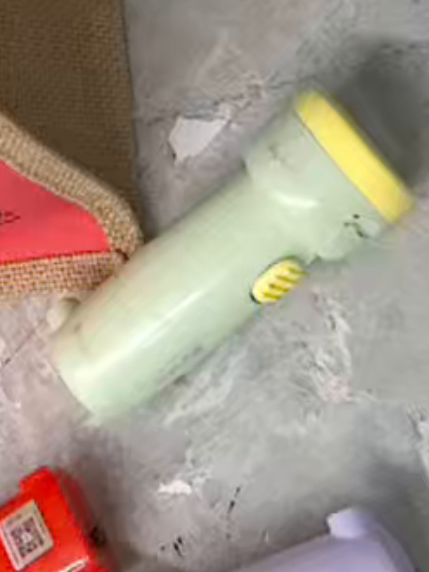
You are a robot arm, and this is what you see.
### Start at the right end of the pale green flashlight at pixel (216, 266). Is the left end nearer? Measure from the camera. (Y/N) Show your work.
Ends: left (72, 392); right (366, 137)
Axis, right to left (right, down, forward): (-0.75, 0.62, 0.24)
Result: N

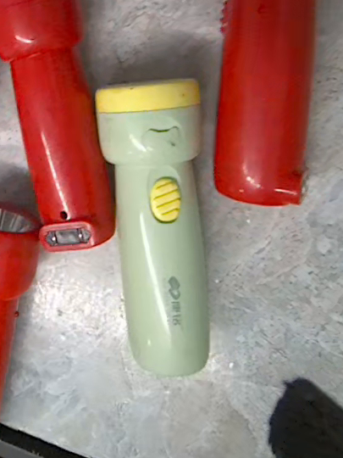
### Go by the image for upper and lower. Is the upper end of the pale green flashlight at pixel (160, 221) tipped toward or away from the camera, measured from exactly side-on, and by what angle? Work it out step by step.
Ends: upper (151, 82); lower (171, 375)
Axis, lower to upper (right, down, forward): (-0.03, -0.96, -0.28)
Result: toward by 16 degrees

